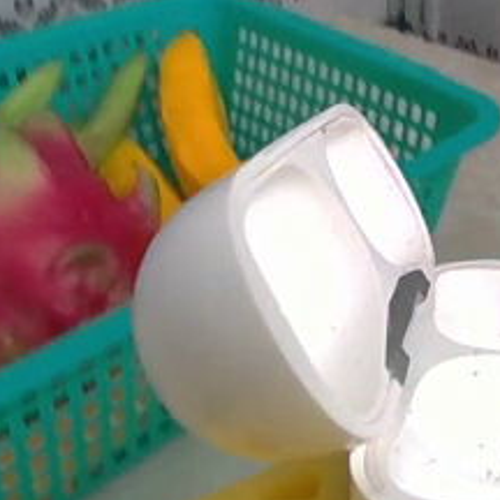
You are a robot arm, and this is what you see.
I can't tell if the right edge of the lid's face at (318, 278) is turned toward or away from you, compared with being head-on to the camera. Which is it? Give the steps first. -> Normal (right, down, forward): x=0.80, y=-0.45, z=-0.39
Result: away from me
